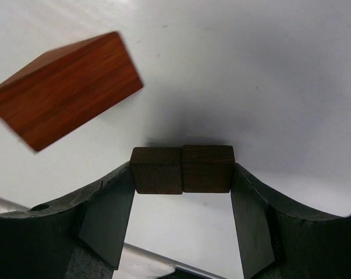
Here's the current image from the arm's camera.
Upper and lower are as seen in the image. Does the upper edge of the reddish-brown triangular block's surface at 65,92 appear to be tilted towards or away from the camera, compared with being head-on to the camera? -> towards
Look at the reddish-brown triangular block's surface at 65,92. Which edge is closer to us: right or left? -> left
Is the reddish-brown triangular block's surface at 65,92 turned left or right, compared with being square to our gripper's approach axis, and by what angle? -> right by 40°
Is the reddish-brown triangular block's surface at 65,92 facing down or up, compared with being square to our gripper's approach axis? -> up
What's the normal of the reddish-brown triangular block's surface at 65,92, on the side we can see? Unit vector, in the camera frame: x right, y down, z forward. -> [0.53, 0.32, -0.78]
